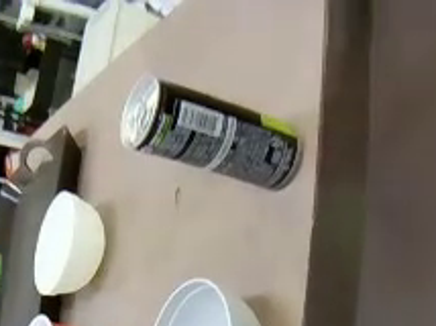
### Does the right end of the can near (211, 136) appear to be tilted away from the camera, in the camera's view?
yes

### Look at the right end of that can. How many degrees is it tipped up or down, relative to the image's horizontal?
18 deg down

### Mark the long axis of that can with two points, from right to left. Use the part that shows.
(298, 165) and (124, 109)

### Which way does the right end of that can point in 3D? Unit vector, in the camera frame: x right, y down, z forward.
[0.84, 0.26, 0.47]

